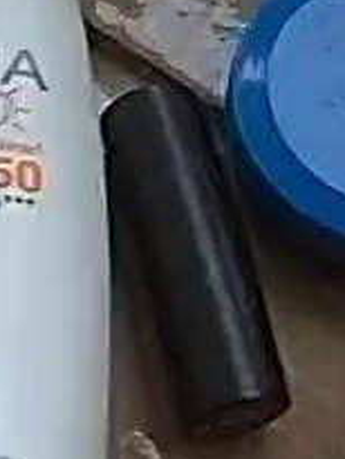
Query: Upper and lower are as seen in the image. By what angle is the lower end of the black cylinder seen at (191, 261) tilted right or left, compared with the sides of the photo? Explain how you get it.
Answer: Ends: lower (237, 434); upper (140, 88)
Result: 16 deg right.
